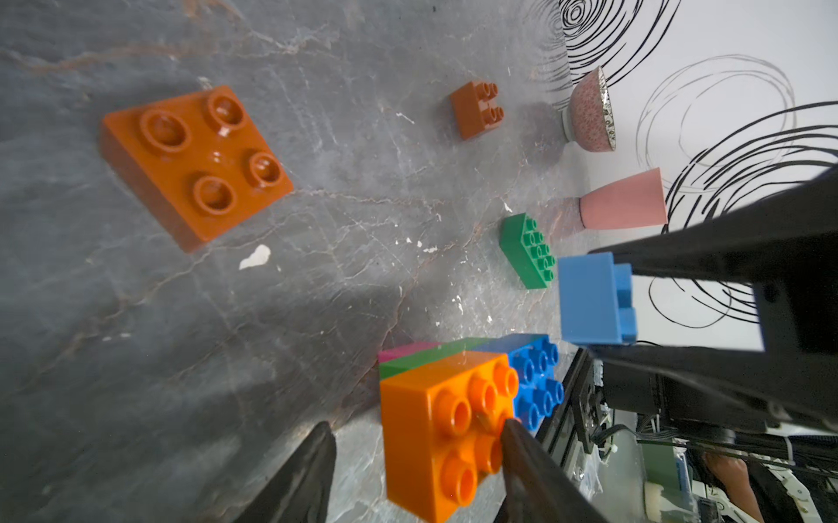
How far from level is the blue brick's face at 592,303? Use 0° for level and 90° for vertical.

84 deg

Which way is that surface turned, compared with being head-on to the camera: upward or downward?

Upward

